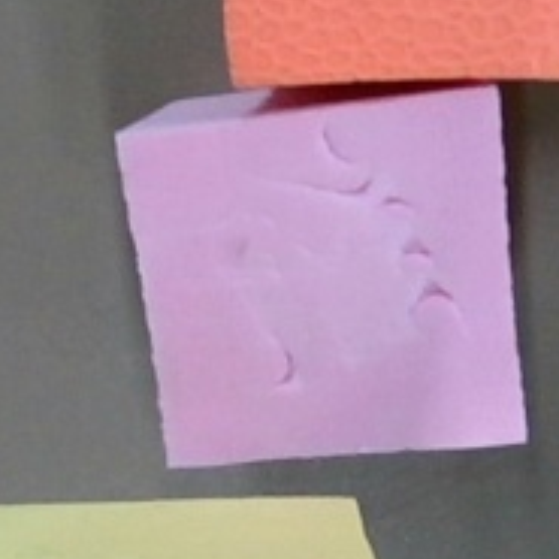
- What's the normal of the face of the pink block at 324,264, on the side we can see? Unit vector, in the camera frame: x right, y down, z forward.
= (-0.09, 0.23, -0.97)
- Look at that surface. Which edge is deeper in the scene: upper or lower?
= The lower edge.
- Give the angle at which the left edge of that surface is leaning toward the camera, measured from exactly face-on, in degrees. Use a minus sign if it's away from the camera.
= -3
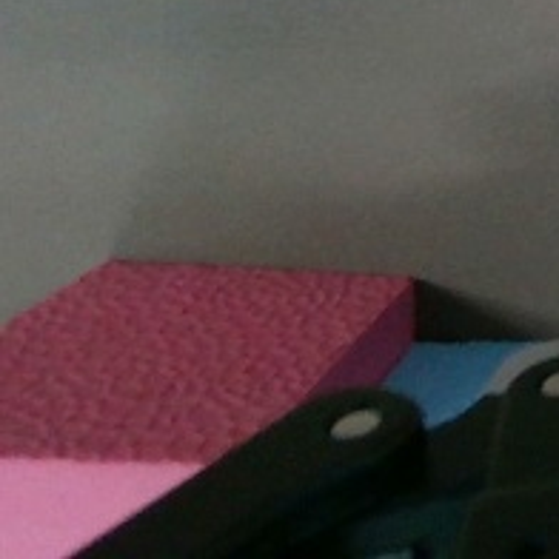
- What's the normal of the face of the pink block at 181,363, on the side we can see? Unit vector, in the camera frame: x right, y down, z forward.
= (-0.12, -0.89, -0.44)
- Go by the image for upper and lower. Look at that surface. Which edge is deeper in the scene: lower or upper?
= The upper edge.
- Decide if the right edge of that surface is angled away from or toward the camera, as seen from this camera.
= Toward the camera.
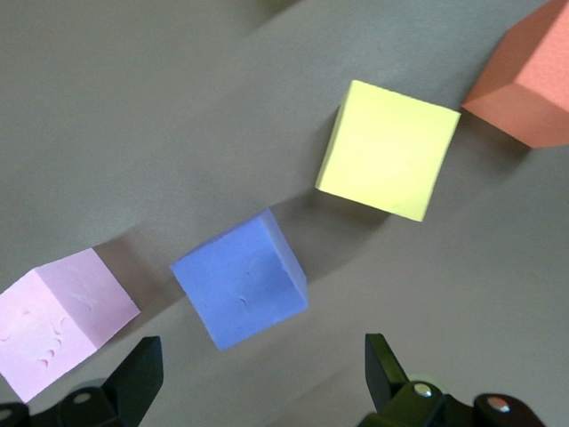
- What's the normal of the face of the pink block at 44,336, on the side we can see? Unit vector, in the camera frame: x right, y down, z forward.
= (-0.04, 0.11, -0.99)
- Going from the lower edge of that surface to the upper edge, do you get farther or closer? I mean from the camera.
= Closer.
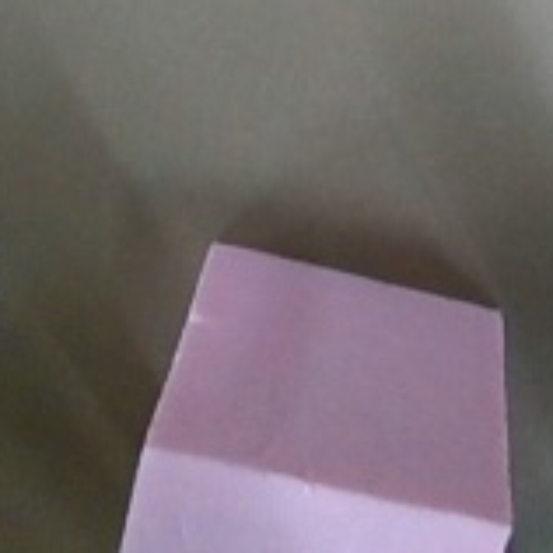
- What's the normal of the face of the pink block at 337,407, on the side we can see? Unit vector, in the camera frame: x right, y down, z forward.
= (0.22, -0.79, -0.57)
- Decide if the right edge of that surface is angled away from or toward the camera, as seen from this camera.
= Away from the camera.
